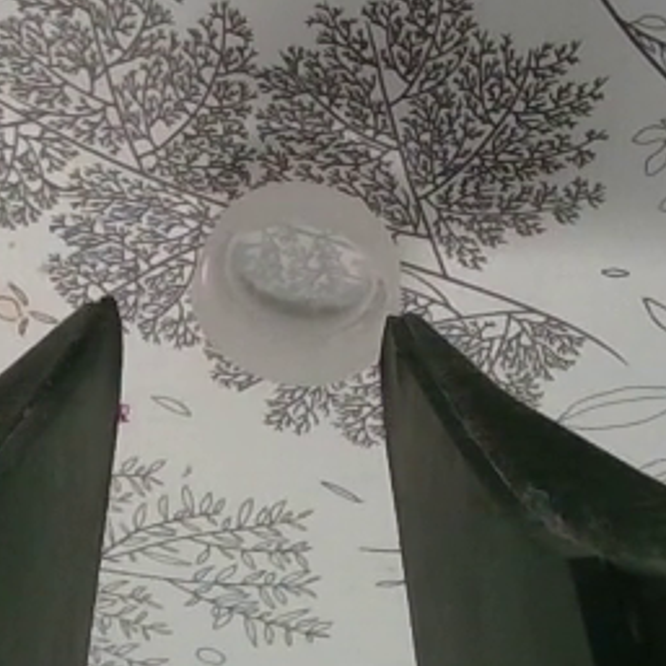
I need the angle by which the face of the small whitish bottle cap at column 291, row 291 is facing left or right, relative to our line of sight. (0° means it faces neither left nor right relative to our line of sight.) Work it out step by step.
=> Normal (right, down, forward): x=-0.14, y=0.57, z=-0.81
Result: 12 degrees left
